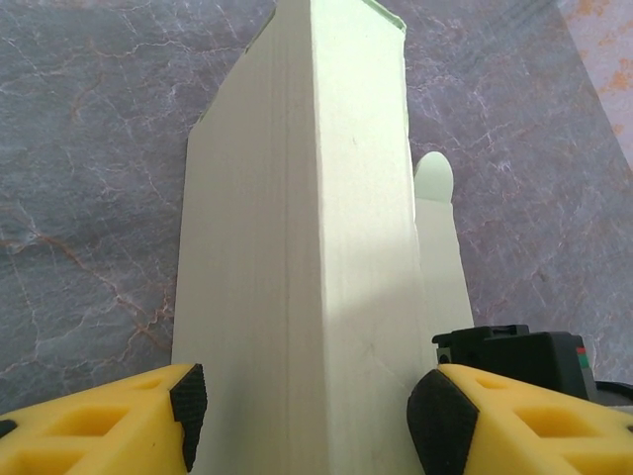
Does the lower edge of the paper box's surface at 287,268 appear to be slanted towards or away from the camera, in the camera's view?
Towards the camera.
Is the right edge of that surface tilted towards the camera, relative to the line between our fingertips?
Yes.
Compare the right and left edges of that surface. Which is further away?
The left edge.
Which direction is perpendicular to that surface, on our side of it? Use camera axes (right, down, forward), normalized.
x=-0.80, y=-0.15, z=-0.58
